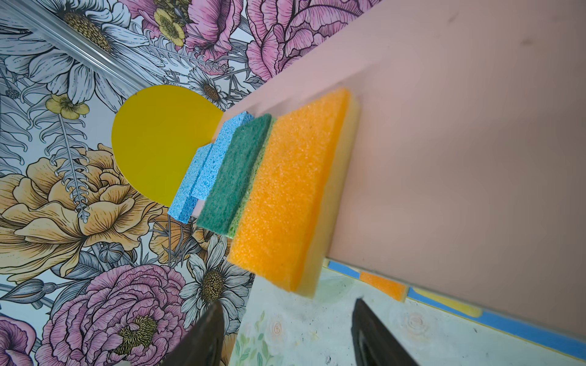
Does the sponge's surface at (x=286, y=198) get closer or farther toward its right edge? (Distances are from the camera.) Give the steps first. Normal (right, down, forward): x=-0.67, y=-0.42, z=-0.61
Result: closer
